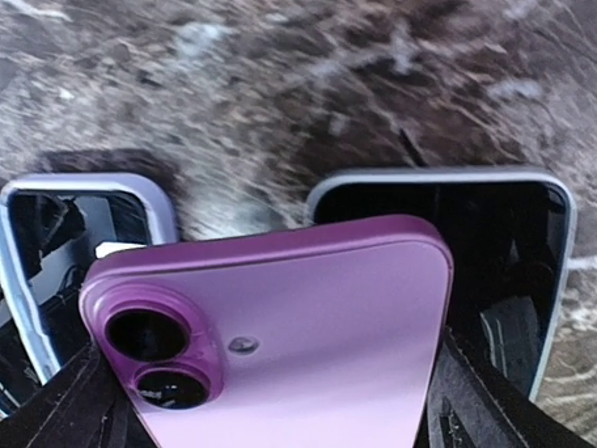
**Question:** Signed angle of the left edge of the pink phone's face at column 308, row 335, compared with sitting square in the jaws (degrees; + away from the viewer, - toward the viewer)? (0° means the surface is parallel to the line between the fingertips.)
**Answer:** -2

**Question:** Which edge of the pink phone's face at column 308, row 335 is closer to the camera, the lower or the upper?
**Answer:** upper

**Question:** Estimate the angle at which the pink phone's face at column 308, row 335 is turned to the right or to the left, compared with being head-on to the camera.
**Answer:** 8° right

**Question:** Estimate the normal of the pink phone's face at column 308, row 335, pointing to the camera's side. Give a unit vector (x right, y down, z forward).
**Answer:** [0.08, 0.48, -0.87]

